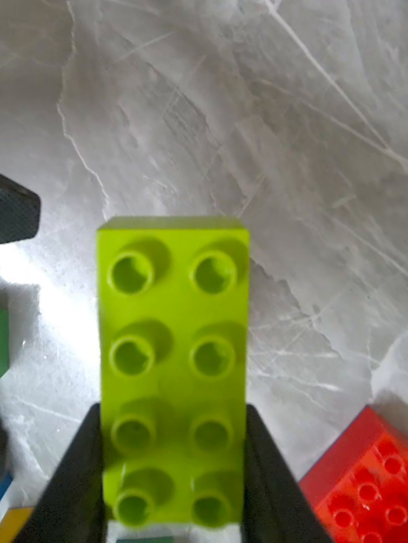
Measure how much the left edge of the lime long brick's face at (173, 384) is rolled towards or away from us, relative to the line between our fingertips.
Away by 2 deg
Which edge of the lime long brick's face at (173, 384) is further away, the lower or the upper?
Lower
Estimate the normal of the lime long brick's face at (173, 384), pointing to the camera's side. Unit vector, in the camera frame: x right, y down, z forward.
x=0.05, y=0.22, z=-0.97
